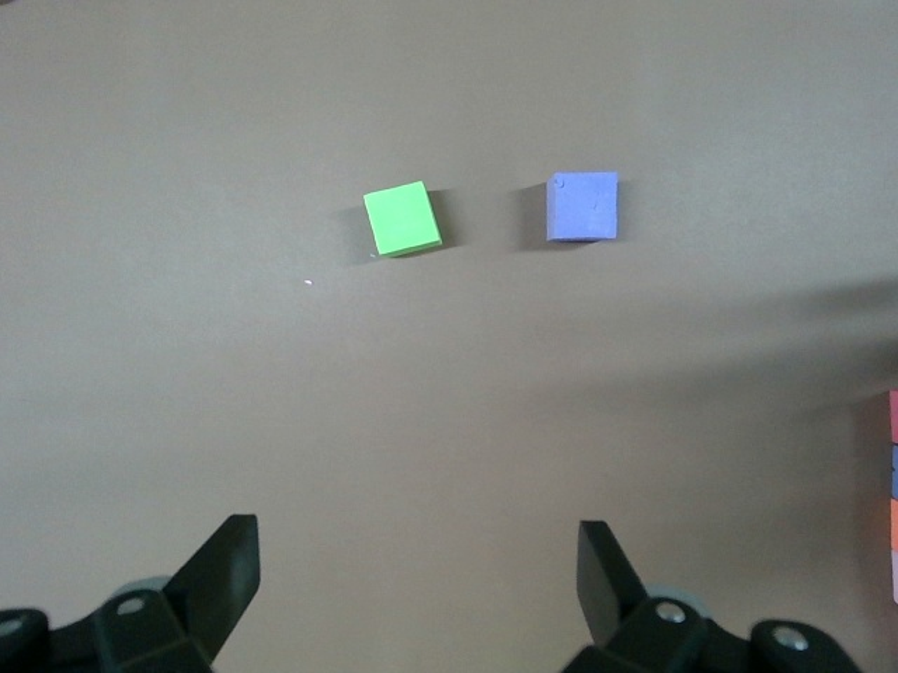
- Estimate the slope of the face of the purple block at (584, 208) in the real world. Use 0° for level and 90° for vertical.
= 1°
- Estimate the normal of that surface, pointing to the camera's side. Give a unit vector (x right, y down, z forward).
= (-0.04, 0.12, -0.99)
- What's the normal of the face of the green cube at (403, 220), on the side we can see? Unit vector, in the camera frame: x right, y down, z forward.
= (0.01, 0.10, -0.99)
